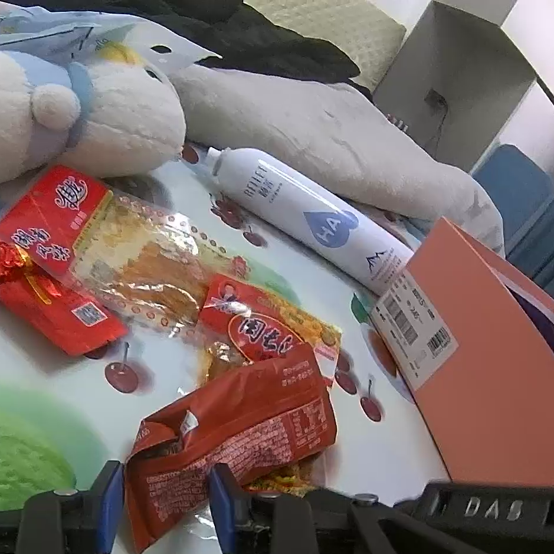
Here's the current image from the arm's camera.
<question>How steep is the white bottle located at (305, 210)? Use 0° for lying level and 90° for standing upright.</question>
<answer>1°.</answer>
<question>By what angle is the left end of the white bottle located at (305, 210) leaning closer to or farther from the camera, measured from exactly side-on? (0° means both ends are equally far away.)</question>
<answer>Closer to the camera by 4°.</answer>
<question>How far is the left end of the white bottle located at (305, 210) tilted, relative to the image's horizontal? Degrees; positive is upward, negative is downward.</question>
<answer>33</answer>
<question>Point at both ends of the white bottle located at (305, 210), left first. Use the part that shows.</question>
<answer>(207, 153) and (398, 276)</answer>
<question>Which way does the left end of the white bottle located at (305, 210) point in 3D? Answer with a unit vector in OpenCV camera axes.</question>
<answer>(-0.84, -0.53, -0.08)</answer>
